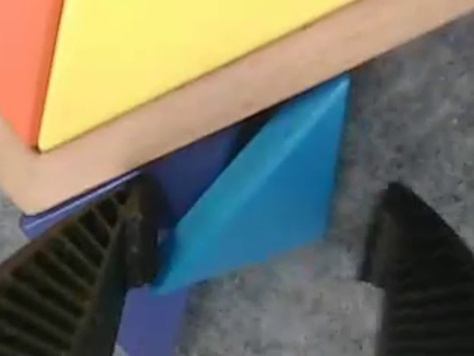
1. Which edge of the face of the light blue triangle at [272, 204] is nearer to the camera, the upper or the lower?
The upper edge.
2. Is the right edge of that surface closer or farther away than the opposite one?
Farther away.
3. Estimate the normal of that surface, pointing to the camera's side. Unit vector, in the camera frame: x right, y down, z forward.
x=0.40, y=0.58, z=-0.71
